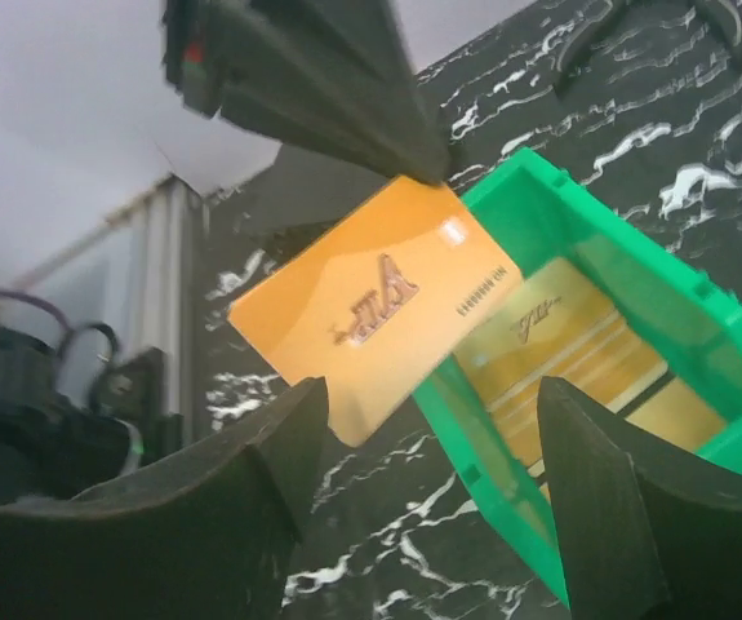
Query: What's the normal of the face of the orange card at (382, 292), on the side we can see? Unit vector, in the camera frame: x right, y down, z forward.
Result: x=0.22, y=-0.27, z=-0.94
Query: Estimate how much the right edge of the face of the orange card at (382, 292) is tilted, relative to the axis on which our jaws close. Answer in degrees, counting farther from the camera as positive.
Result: 19
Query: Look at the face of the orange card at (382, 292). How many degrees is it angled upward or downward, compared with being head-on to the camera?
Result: Up by 18 deg
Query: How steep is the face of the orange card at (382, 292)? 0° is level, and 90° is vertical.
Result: 47 deg
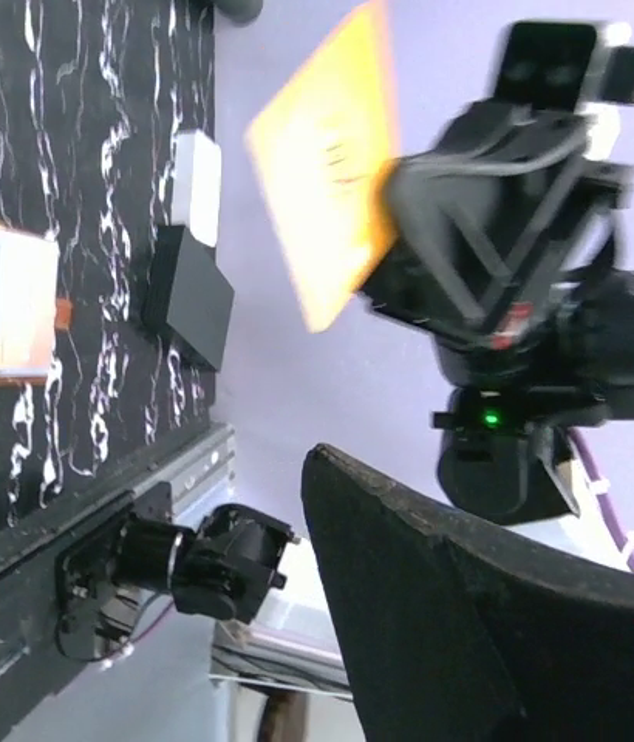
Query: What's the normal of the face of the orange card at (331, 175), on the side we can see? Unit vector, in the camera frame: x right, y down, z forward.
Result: x=0.82, y=0.35, z=-0.46
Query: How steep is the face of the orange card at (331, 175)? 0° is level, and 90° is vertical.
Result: 23 deg
